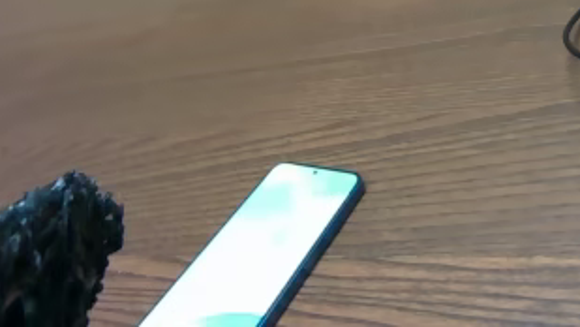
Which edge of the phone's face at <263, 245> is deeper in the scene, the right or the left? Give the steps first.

Normal (right, down, forward): (-0.40, -0.73, -0.56)
Result: left

